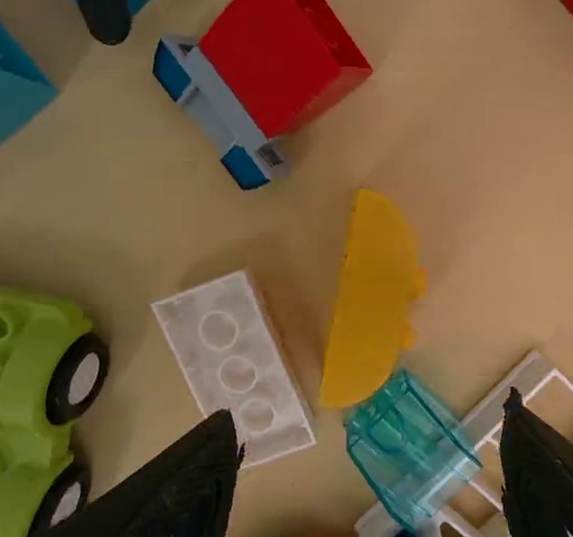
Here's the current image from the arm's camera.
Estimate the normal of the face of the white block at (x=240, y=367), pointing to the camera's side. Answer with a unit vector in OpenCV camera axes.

(-0.08, 0.09, -0.99)

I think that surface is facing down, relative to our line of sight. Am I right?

yes

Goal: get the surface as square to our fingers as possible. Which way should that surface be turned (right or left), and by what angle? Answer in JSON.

{"turn": "left", "degrees": 6}

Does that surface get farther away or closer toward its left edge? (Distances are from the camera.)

farther away

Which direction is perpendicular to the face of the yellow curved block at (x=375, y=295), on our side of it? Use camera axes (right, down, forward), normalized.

(-0.08, 0.10, -0.99)

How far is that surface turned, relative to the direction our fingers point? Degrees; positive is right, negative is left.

7

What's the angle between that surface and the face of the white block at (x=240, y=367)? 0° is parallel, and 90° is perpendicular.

1°

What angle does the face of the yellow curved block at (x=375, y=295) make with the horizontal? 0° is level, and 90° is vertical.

5°

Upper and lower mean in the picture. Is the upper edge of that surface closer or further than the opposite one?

closer

